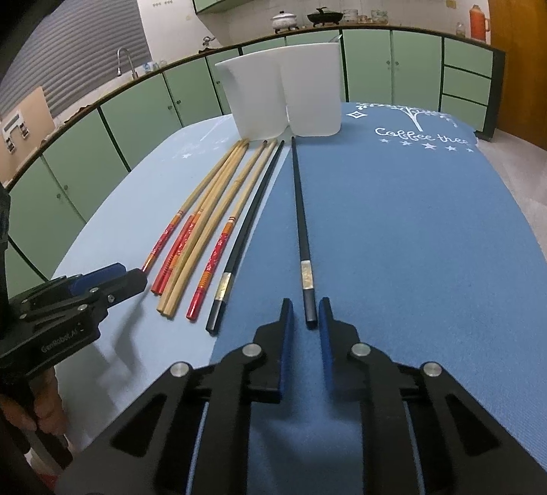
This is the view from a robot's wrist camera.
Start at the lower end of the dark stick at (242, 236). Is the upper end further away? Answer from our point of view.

Yep

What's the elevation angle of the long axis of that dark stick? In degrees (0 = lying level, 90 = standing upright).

1 degree

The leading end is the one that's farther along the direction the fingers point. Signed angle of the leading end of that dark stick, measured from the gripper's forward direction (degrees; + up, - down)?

35

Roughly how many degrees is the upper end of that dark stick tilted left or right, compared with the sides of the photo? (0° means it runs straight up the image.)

21 degrees right

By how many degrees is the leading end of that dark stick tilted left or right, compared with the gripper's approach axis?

7 degrees right

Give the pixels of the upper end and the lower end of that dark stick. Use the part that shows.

(283, 140) and (210, 335)

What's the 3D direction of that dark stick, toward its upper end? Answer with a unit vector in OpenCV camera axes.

x=0.19, y=-0.76, z=0.62

